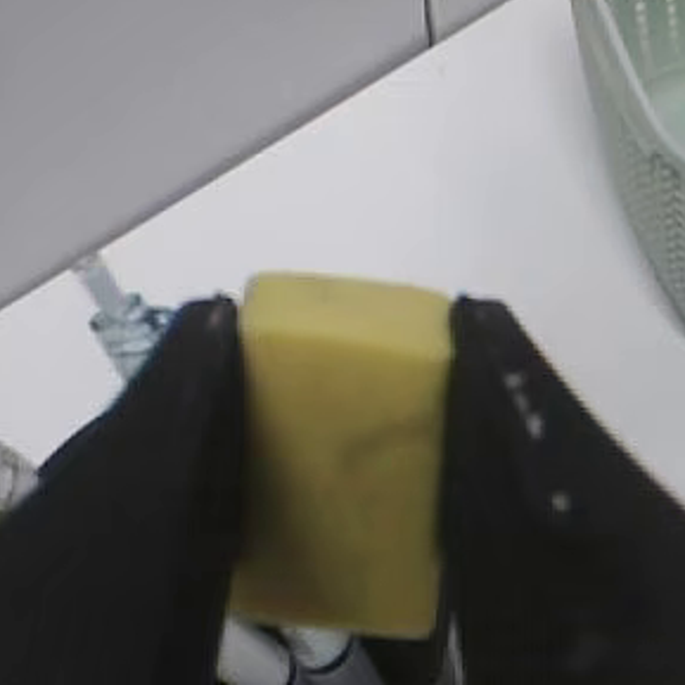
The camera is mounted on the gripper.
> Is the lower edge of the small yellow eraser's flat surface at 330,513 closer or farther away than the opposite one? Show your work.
Normal (right, down, forward): (0.01, 0.48, -0.88)
Result: farther away
